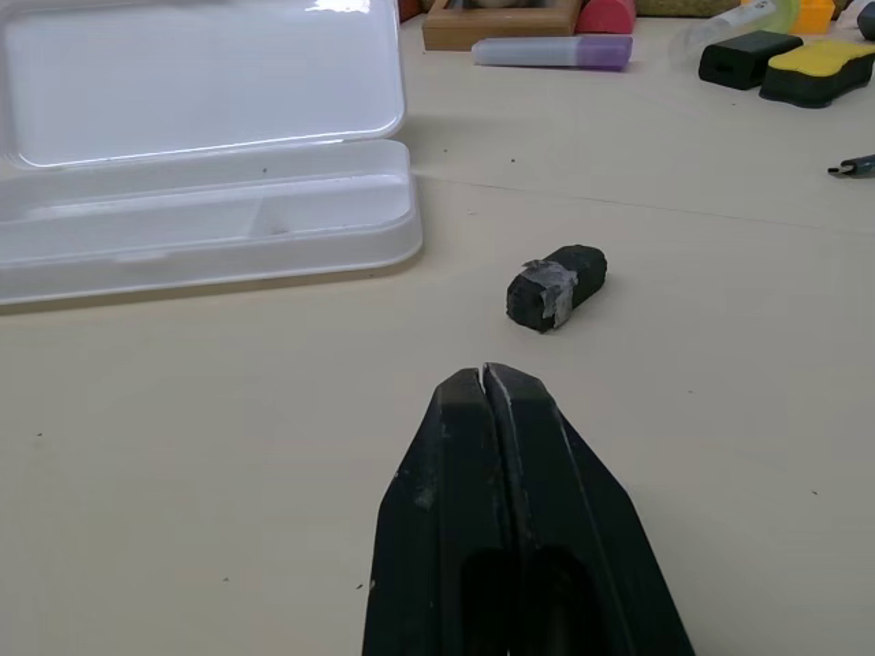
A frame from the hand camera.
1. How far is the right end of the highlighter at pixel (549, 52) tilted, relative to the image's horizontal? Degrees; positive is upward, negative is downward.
0
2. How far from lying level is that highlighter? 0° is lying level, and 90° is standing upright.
3°
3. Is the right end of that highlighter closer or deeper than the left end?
Closer
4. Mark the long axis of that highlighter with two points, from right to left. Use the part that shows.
(630, 52) and (472, 52)
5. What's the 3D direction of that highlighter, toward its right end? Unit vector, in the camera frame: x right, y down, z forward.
x=0.92, y=0.18, z=-0.34
